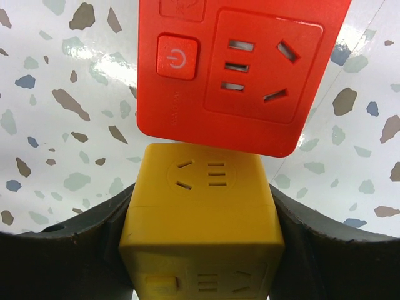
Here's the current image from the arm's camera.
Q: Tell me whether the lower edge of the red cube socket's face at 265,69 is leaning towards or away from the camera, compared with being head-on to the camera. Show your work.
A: Normal (right, down, forward): [-0.08, 0.47, -0.88]
Result: away from the camera
